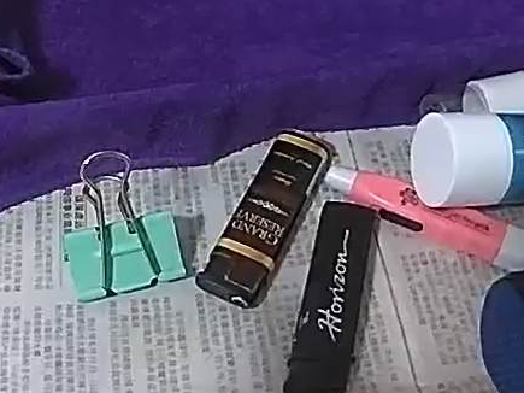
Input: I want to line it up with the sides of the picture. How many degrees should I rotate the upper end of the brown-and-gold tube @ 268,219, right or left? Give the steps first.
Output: Ends: upper 307,134; lower 226,304
Result: turn it left by 25°
